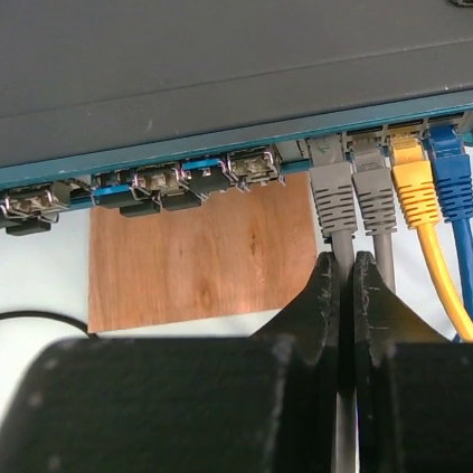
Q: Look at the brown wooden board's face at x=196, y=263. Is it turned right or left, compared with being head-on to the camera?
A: left
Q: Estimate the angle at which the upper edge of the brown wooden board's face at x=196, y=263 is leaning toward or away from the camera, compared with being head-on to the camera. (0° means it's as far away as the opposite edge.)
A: 6° away
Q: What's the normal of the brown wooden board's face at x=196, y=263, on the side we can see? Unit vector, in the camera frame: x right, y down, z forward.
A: [-0.24, -0.16, -0.96]
